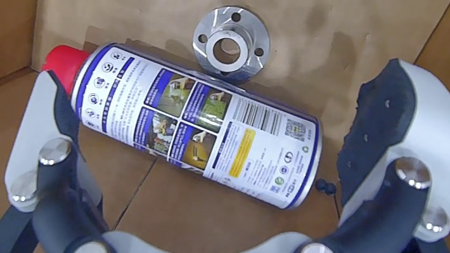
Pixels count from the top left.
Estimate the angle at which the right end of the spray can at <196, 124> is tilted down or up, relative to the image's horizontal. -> 24 deg down.
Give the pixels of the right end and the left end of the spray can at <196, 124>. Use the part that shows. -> <316, 176> and <78, 71>
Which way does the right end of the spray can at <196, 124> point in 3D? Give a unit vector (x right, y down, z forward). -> [0.92, 0.39, 0.02]
